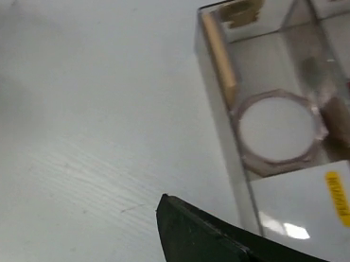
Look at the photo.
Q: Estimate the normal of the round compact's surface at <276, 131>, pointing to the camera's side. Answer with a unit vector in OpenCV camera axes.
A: x=0.01, y=-0.30, z=-0.95
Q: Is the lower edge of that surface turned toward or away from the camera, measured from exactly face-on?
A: Toward the camera.
